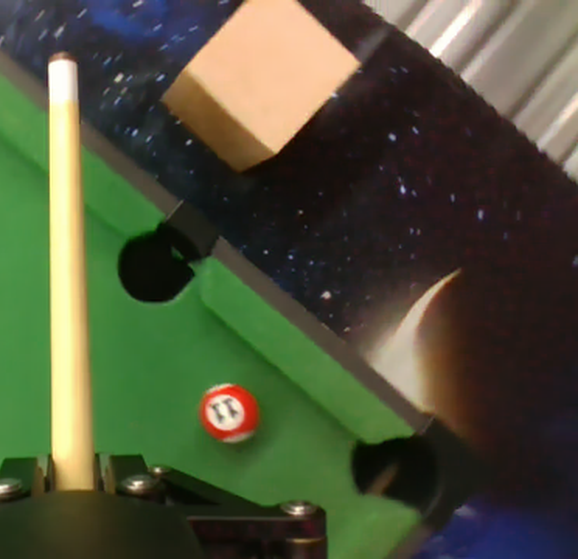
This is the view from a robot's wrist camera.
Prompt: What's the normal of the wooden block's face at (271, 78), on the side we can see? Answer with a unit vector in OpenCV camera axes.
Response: (0.31, 0.01, -0.95)

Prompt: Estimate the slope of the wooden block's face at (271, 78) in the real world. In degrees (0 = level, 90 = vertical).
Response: 2°

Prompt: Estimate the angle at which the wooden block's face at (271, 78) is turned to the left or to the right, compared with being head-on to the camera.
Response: Right by 17°

